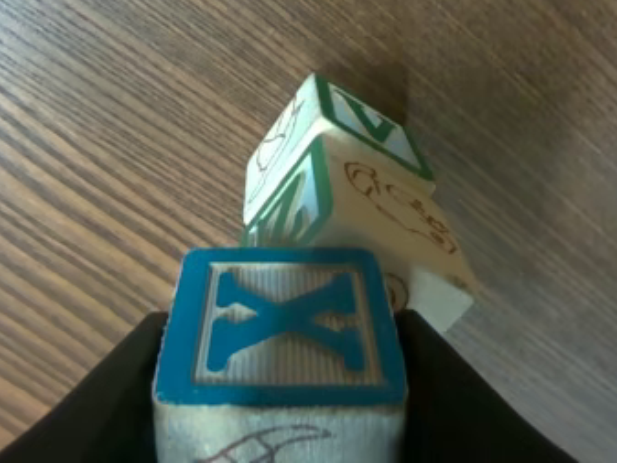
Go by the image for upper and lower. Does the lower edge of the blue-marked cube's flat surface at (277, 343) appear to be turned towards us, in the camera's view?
yep
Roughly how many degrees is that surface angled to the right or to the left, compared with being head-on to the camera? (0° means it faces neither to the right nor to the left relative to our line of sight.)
right by 1°
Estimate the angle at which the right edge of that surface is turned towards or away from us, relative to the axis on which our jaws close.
away by 1°
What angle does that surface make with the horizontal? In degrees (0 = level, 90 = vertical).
82°
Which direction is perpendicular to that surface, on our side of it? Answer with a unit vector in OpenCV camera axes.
(0.05, -0.74, -0.67)
